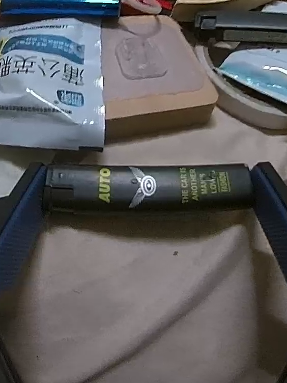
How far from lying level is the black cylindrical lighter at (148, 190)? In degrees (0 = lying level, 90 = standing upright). 4°
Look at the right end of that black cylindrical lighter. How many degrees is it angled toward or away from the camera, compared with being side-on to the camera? 5° away from the camera
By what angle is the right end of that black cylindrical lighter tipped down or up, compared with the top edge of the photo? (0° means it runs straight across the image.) 0°
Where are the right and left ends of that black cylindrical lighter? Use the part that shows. (252, 185) and (43, 187)
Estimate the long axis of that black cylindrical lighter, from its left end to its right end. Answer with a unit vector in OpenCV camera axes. x=1.00, y=-0.01, z=0.07
